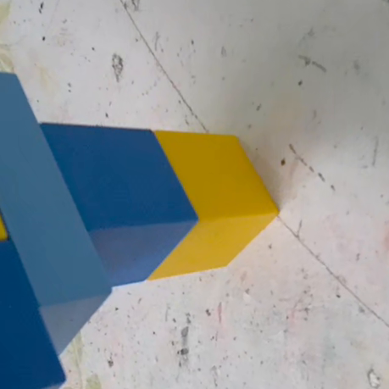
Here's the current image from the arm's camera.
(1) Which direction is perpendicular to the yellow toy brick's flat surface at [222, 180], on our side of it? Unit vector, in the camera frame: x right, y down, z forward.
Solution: [0.53, -0.60, -0.59]
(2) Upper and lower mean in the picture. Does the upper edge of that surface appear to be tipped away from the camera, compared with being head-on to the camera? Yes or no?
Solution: yes
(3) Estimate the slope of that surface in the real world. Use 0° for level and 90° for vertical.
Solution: 88°
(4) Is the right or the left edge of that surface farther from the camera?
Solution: right
